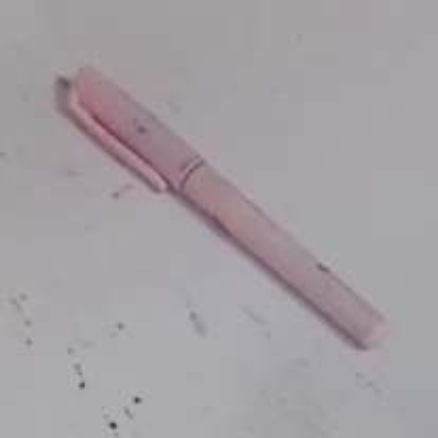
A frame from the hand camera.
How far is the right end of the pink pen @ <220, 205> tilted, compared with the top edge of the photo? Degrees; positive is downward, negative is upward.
39
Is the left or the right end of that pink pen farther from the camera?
The left end.
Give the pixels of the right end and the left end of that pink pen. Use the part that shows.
<382, 336> and <65, 80>
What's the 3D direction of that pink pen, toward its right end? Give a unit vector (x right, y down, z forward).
(0.73, 0.58, -0.35)
